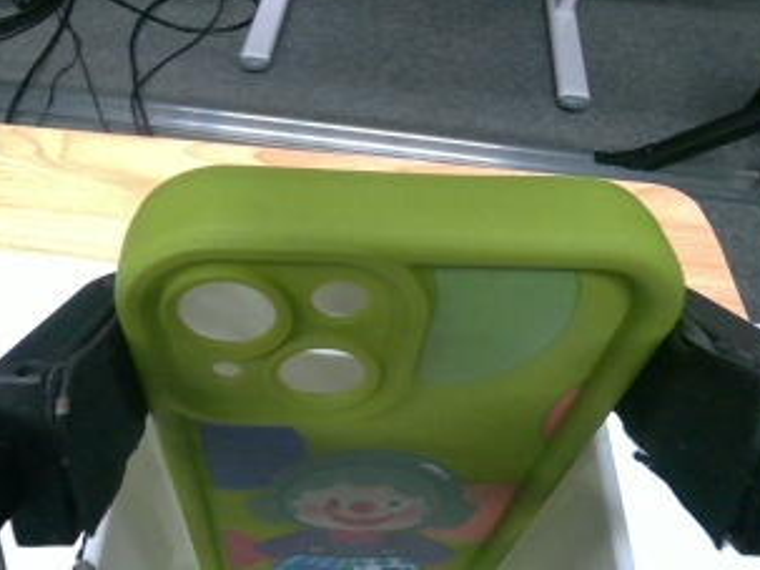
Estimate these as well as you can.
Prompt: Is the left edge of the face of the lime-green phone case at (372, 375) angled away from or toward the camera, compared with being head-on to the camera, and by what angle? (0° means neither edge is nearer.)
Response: 6 deg toward the camera

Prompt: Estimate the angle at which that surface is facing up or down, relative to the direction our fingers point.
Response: 20 deg down

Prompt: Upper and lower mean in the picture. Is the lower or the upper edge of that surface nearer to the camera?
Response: the upper edge

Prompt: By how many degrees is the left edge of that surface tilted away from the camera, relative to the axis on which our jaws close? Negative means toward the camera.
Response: 0

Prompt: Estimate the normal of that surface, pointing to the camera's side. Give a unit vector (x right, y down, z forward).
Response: x=0.08, y=0.65, z=-0.76

